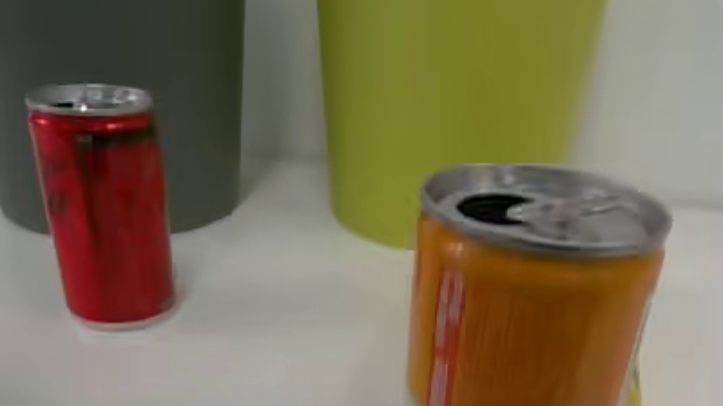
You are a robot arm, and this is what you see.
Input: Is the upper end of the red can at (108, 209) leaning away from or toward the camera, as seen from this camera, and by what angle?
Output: 19 degrees toward
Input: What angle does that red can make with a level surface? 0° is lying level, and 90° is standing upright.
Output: 88 degrees
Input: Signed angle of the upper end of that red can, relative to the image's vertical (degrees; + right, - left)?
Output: -8
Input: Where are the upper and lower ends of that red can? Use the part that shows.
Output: (91, 84) and (124, 325)
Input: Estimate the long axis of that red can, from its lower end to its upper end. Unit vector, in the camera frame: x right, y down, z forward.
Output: x=0.07, y=-0.95, z=-0.31
